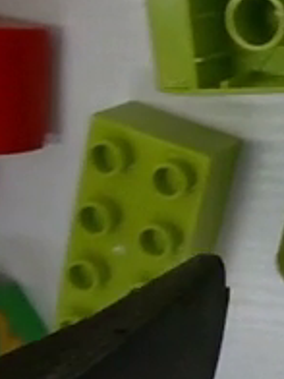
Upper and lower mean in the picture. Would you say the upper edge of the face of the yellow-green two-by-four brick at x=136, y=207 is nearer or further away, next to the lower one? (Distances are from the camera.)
Nearer
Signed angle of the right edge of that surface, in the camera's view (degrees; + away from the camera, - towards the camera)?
-30
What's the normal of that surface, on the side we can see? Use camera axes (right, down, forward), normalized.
(-0.47, 0.25, -0.84)
